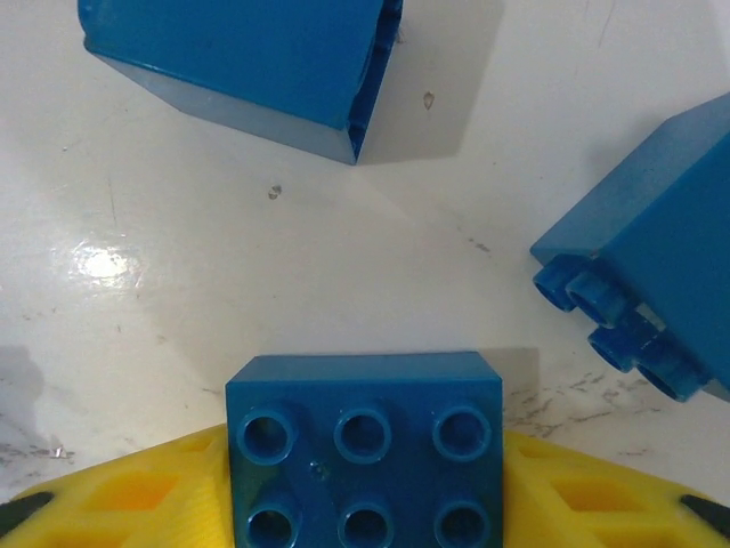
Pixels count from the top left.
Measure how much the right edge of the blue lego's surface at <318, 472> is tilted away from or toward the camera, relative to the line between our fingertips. toward by 3 degrees
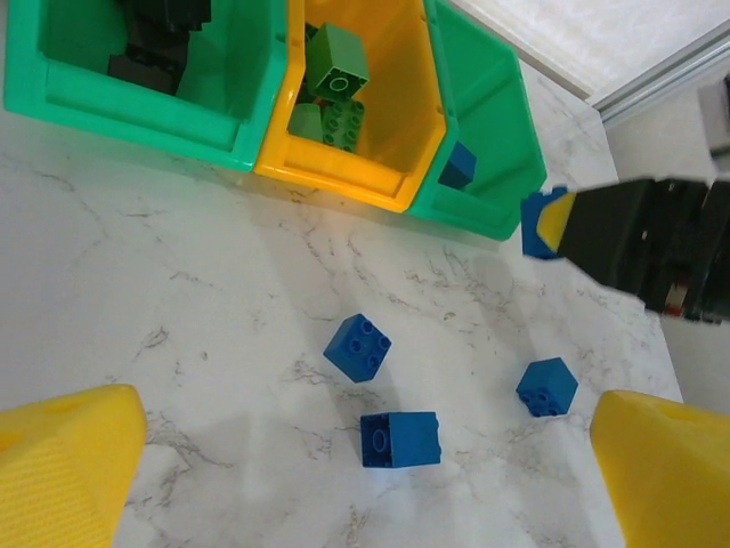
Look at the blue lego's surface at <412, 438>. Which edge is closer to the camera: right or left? left
